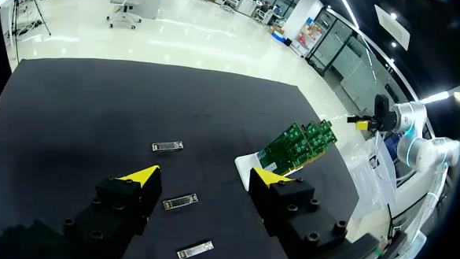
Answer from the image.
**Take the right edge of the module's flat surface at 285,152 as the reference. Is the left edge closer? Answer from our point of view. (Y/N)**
N

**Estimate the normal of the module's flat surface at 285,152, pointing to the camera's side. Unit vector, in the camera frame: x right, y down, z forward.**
[-0.78, 0.06, -0.62]

